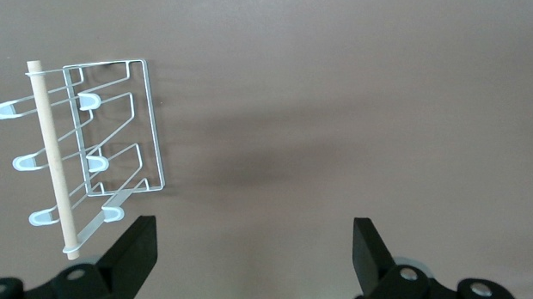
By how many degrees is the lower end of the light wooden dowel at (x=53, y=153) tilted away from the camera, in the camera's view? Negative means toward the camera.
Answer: 17
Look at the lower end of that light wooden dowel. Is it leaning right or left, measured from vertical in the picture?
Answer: Right.
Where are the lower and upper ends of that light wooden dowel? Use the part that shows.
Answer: (x=72, y=247) and (x=33, y=61)
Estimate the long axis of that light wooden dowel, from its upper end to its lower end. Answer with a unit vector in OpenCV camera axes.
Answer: (0.06, 0.93, 0.36)
